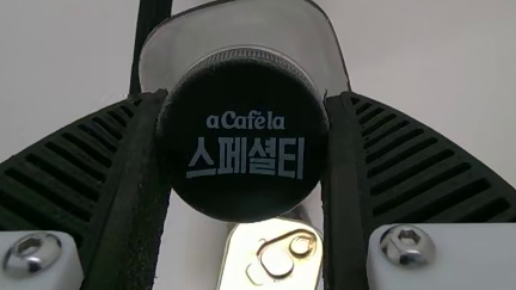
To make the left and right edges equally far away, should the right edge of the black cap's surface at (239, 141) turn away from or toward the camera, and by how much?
turn it away from the camera by 5°
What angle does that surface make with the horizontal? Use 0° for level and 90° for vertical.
5°
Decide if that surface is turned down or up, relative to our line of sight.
down
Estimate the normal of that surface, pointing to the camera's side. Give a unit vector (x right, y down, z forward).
[-0.05, 0.26, -0.96]
